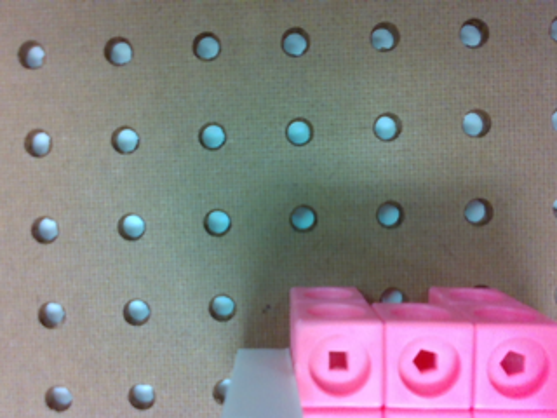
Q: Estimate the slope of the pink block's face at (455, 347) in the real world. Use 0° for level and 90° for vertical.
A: 4 degrees
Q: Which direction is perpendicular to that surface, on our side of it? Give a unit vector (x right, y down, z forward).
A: (0.05, 0.04, -1.00)
